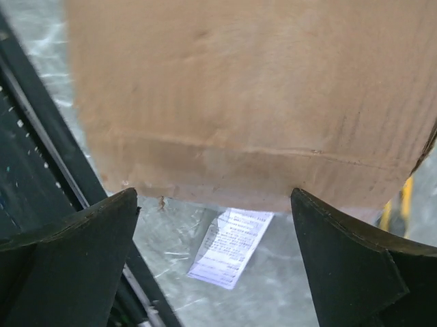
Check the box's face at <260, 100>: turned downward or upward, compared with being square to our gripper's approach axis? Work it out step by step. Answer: Normal (right, down, forward): (-0.08, 0.42, -0.90)
Fingers: (0.02, -0.77, 0.64)
Result: Up
